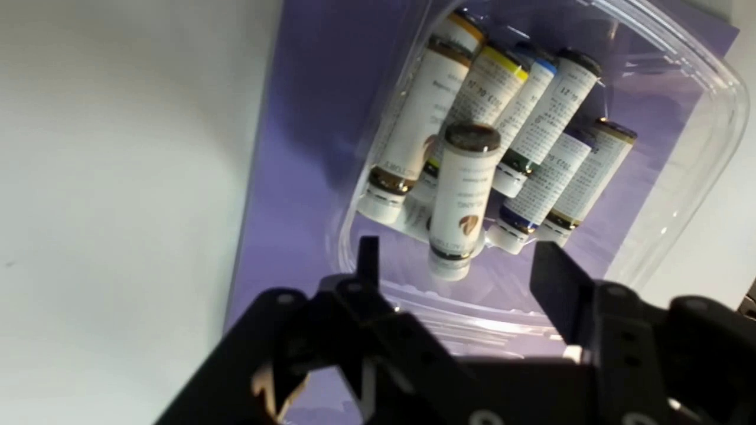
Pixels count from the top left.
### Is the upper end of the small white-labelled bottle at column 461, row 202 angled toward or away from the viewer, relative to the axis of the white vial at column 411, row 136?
Toward

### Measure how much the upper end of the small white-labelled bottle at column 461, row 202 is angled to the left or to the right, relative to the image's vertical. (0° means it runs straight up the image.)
Right by 11 degrees

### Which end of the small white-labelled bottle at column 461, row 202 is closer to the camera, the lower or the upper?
Upper

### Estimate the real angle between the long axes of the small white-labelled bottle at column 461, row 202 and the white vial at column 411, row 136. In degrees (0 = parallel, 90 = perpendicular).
23 degrees

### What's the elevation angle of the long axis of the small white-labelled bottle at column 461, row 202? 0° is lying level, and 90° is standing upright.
8 degrees

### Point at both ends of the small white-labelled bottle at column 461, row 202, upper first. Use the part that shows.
column 477, row 123 and column 447, row 280

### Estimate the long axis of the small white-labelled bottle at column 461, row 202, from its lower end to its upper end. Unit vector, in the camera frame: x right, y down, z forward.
(0.05, -0.83, -0.56)

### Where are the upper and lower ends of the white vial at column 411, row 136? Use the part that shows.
column 454, row 45 and column 373, row 219

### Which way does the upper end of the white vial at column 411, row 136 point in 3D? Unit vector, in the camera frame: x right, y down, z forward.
(0.39, -0.85, -0.35)

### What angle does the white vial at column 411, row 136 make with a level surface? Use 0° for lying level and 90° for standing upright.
2 degrees

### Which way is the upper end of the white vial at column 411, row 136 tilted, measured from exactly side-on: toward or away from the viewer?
Toward

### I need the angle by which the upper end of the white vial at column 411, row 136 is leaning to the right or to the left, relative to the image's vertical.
Right by 25 degrees

